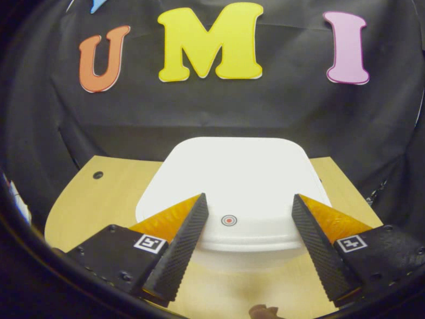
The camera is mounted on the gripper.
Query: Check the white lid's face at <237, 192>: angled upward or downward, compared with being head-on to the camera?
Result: up
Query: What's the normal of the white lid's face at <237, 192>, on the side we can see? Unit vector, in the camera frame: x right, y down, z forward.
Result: (-0.08, -0.76, -0.64)
